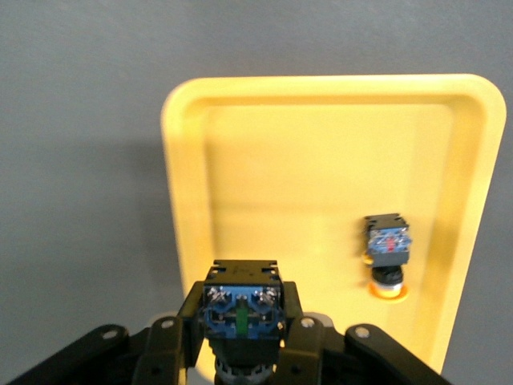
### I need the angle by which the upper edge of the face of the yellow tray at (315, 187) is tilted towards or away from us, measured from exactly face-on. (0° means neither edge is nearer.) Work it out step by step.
Normal (right, down, forward): [-0.09, 0.35, -0.93]
Result: Towards by 20 deg

